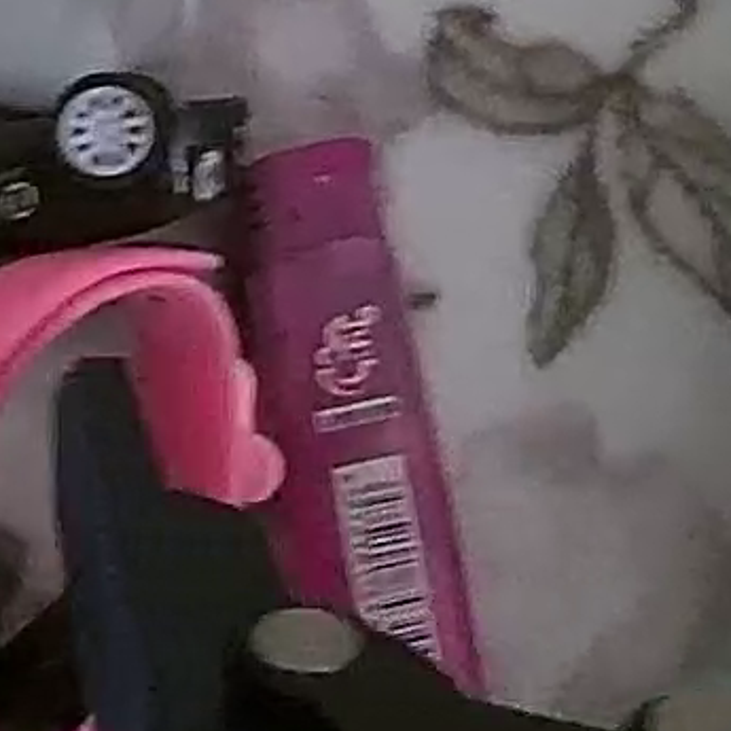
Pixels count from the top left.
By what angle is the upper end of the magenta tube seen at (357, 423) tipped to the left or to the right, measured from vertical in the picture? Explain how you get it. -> Ends: upper (293, 146); lower (408, 701)
Result: 12 degrees to the left
